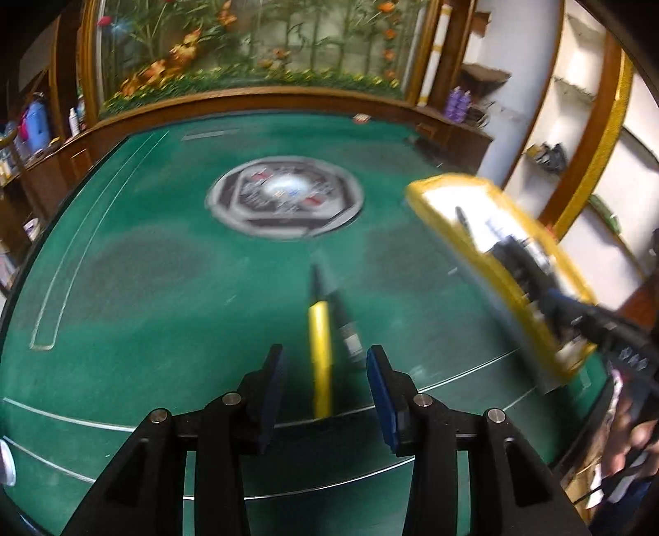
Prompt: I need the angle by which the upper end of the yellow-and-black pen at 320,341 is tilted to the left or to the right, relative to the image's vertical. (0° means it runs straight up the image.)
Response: 3° left.

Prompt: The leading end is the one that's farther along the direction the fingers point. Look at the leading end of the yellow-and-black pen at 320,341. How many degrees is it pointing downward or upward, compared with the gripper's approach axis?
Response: 37° up.

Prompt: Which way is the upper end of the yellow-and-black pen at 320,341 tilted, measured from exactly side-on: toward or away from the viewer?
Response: Away.

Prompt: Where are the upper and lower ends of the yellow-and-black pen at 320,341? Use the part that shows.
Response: 316,264 and 325,418

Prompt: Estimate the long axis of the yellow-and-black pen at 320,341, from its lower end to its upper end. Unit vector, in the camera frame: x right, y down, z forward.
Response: (-0.07, -0.75, 0.66)

